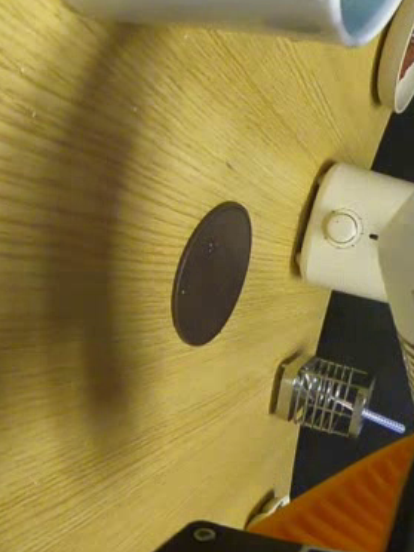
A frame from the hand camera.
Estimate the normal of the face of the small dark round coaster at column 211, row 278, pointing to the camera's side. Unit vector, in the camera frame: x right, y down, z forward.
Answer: (0.86, 0.26, -0.44)
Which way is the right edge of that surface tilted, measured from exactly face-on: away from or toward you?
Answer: away
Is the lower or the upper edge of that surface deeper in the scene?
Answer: the lower edge
